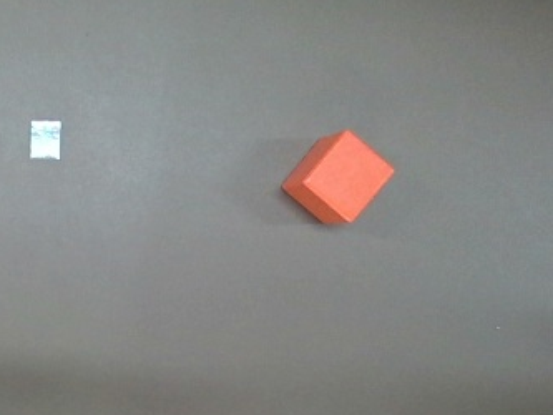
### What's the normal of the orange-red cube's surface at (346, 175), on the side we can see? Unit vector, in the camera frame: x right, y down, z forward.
(0.32, -0.02, -0.95)

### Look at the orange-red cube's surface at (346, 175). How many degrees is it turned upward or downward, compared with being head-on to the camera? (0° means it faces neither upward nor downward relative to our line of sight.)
3° up

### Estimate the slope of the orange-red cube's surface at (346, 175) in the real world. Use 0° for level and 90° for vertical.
1°

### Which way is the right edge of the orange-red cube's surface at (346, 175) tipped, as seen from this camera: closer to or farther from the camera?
farther

